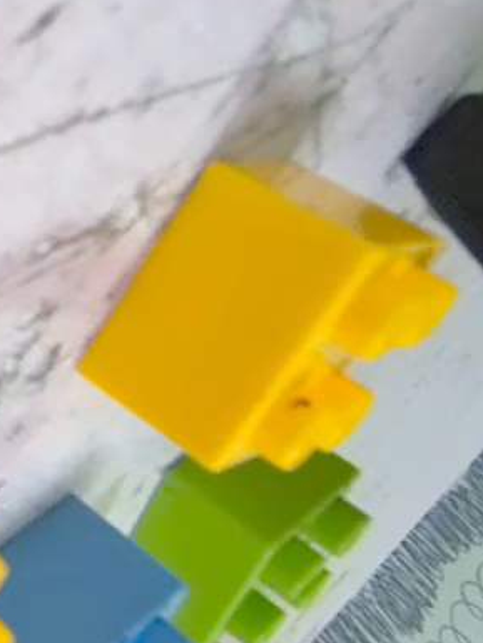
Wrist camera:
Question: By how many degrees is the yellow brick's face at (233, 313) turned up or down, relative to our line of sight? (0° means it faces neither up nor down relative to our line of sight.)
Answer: Down by 17°.

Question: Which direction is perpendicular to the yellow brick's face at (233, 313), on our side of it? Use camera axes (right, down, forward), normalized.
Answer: x=-0.05, y=0.29, z=-0.96

